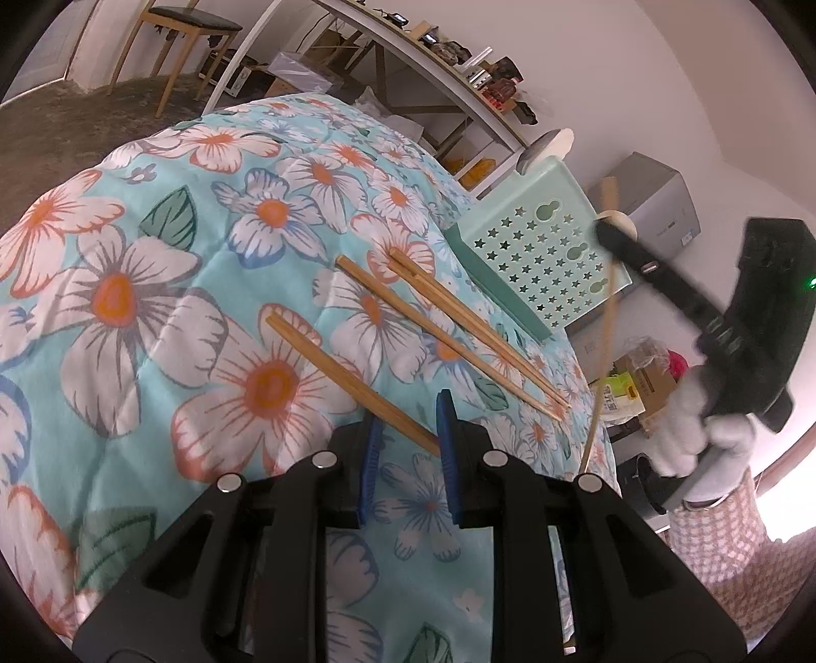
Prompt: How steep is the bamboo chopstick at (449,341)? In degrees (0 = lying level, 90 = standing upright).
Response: 0°

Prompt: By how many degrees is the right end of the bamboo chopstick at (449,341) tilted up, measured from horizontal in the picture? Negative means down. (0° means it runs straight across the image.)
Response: -36

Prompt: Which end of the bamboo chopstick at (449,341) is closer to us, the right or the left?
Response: left

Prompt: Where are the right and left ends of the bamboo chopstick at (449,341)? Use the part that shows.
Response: (560,423) and (336,259)

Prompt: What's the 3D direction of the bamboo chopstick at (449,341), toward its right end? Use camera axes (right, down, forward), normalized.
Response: x=0.73, y=0.50, z=0.47

